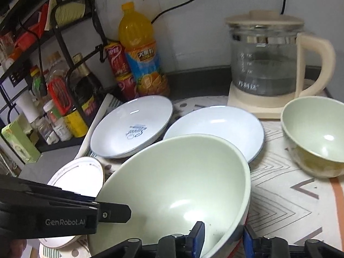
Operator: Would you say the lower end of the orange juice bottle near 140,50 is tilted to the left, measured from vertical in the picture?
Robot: No
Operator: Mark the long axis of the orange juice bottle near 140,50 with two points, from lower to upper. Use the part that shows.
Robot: 157,99 and 126,2
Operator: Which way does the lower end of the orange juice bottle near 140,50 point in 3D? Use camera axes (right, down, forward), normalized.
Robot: [0.30, 0.81, 0.51]
